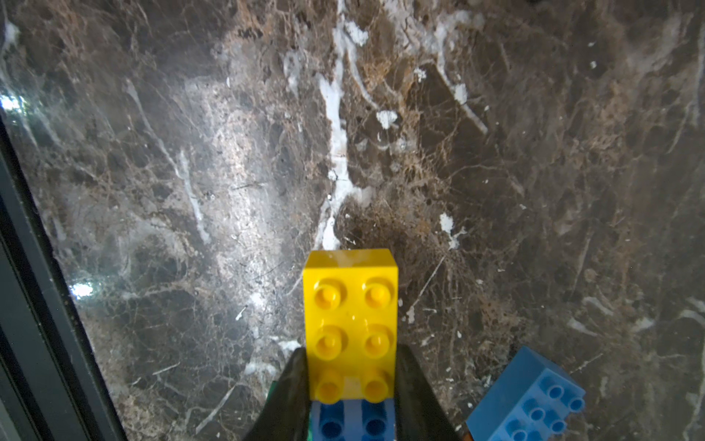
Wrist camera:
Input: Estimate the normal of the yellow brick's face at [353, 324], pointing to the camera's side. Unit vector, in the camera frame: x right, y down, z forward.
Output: (0.05, 0.15, -0.99)
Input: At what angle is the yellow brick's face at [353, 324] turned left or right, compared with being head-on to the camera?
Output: 3 degrees right
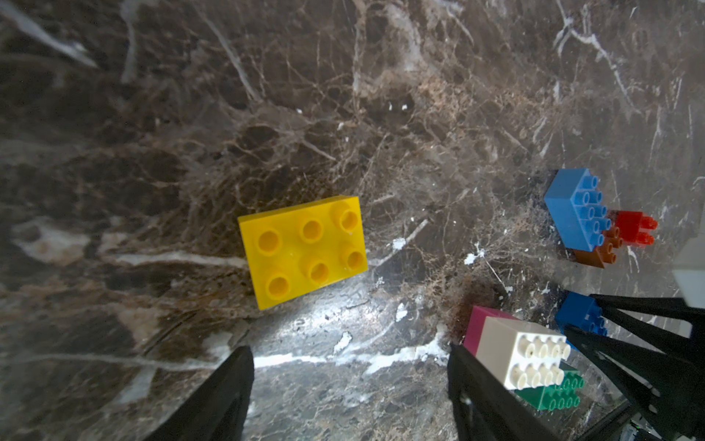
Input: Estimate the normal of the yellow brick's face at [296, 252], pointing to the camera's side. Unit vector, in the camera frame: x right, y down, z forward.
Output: (0.44, 0.11, -0.89)
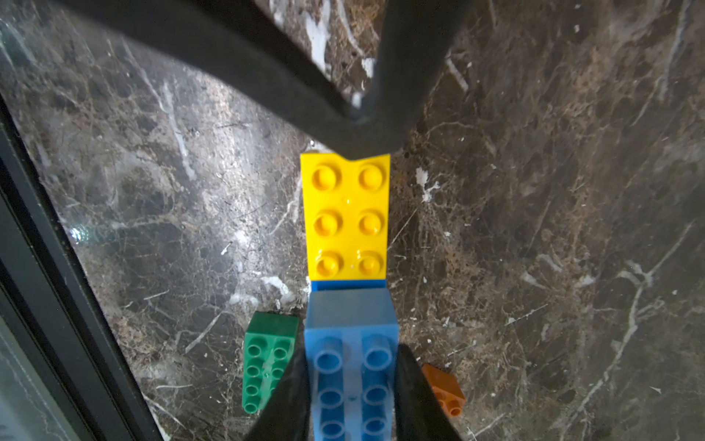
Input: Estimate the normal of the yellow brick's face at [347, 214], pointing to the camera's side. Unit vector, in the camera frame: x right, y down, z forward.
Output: (0.05, 0.29, -0.96)
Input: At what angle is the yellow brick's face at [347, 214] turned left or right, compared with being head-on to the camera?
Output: 2 degrees right
